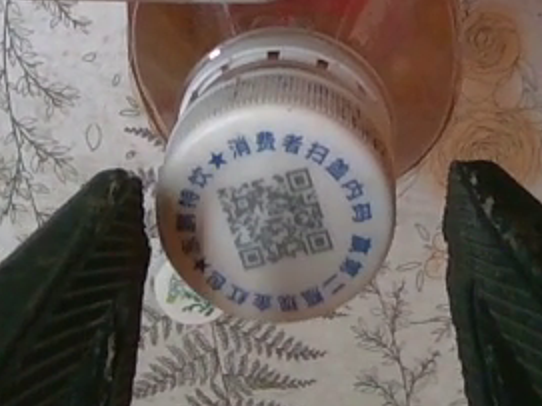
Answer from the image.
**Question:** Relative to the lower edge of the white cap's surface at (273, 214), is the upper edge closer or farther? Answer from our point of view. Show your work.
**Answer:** Normal (right, down, forward): [-0.07, 0.54, -0.84]
Result: Closer.

